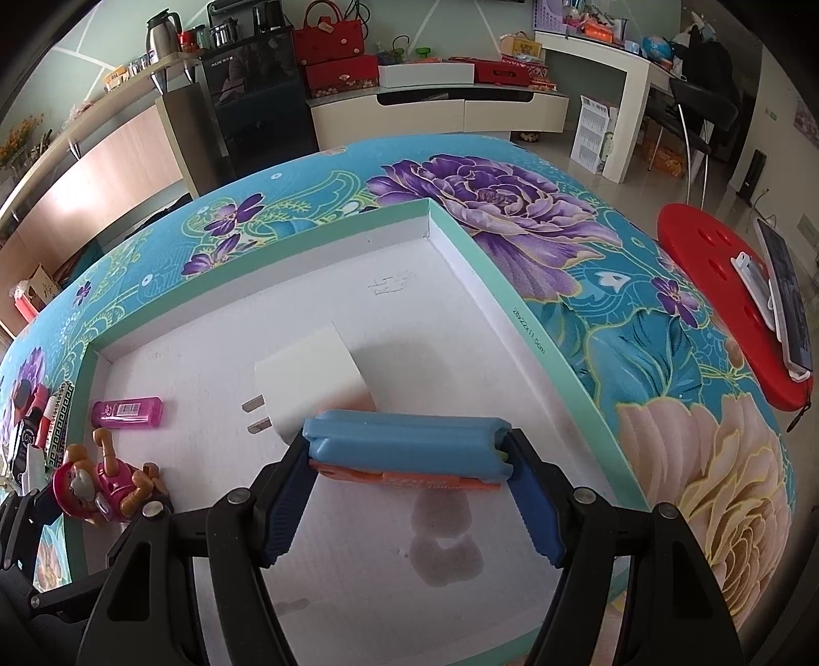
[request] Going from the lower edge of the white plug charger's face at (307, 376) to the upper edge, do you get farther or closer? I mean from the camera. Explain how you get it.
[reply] Normal (right, down, forward): [-0.09, -0.59, -0.80]
Result: Farther
